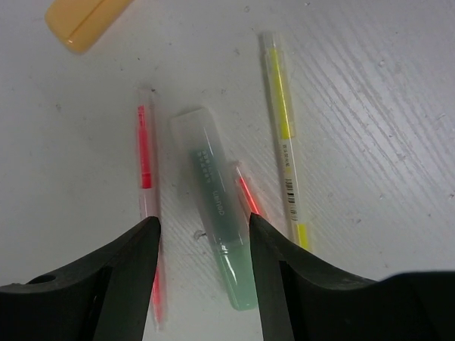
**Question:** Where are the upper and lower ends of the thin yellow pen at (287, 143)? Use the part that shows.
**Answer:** (271, 30) and (301, 250)

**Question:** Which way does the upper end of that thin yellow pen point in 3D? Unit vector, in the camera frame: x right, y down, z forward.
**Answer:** x=-0.18, y=-0.96, z=-0.20

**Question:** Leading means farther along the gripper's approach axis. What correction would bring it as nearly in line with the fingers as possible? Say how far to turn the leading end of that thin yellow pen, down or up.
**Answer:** Turn it down by 54°.

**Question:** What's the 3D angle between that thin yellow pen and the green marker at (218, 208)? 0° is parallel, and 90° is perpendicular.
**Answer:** 6°.

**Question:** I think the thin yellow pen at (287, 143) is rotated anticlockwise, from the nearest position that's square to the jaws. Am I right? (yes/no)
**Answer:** Yes.

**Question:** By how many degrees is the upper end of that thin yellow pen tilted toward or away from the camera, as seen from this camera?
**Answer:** Toward by 10°.

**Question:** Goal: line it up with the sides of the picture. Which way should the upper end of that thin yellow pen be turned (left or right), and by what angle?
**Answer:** Turn it right by 8°.

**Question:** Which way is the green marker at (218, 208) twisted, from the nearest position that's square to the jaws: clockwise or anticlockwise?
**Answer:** Anticlockwise.

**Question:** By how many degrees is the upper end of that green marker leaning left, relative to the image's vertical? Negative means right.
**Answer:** 16

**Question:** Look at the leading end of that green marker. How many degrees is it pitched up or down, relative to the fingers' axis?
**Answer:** Up by 51°.

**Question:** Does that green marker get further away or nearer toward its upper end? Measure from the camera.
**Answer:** Nearer.

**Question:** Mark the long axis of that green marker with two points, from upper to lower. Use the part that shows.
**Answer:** (190, 112) and (248, 309)

